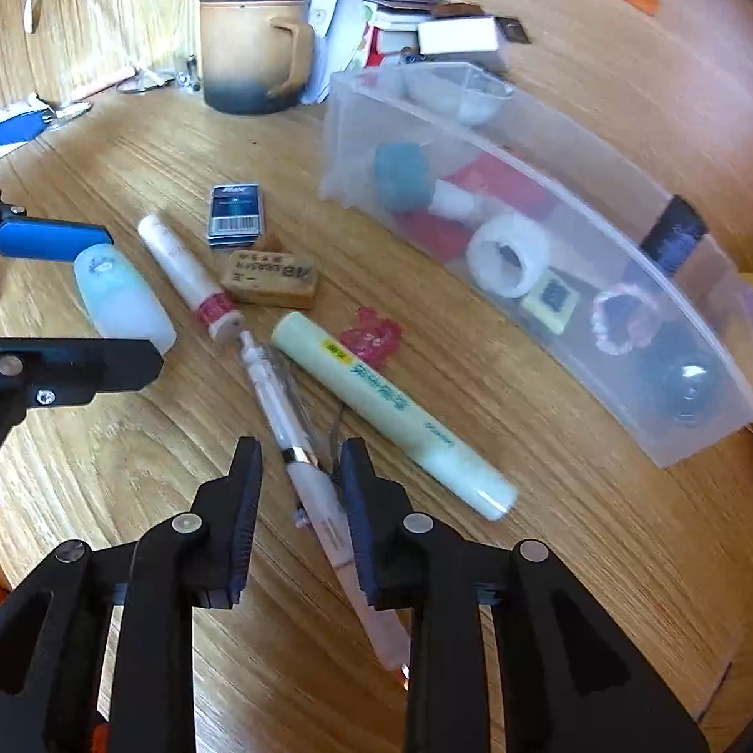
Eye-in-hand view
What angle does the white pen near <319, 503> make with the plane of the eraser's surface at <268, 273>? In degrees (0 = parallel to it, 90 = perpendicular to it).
2°.

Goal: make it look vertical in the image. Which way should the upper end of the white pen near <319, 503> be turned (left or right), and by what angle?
Turn it right by 24°.

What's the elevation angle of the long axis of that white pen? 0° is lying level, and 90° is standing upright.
2°.

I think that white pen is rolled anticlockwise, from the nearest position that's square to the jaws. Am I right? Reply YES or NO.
YES

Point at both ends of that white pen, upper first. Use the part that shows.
<245, 329> and <398, 671>

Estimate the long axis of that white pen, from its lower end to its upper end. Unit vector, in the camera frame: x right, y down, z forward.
[-0.46, -0.83, 0.31]

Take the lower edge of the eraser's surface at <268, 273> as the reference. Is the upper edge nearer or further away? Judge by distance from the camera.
Further away.

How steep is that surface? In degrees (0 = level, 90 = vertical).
0°.

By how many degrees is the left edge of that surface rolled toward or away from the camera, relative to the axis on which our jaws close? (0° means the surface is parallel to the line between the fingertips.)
Toward the camera by 3°.

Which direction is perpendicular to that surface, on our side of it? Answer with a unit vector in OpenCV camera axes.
[0.23, -0.49, -0.84]

